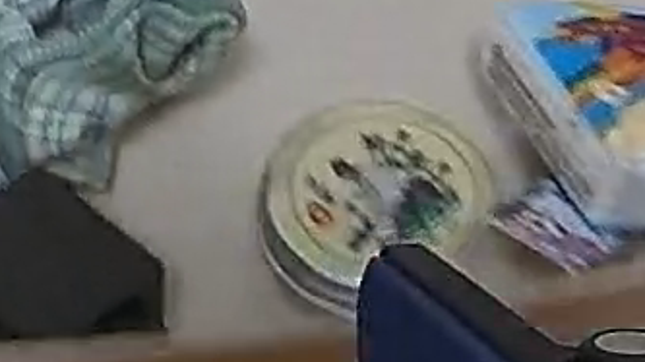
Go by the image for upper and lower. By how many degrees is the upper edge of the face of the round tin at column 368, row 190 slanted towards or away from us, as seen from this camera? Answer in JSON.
{"direction": "away", "degrees": 36}
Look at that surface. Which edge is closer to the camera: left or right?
left
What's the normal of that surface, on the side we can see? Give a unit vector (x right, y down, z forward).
[0.10, -0.59, -0.80]
